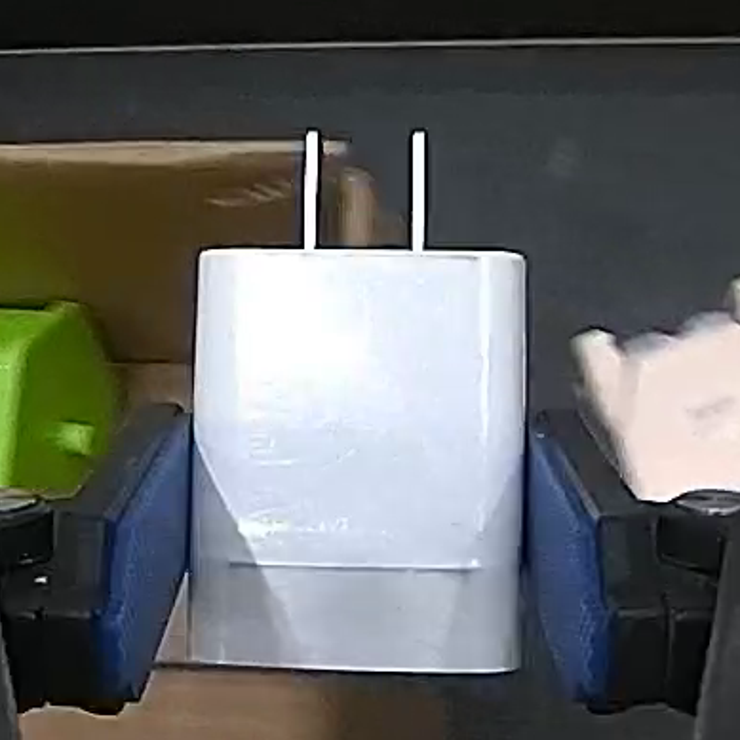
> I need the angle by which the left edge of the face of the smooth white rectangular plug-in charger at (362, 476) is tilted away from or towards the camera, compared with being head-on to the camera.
Away by 4°
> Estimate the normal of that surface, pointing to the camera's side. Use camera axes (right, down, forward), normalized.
(-0.07, -0.11, -0.99)
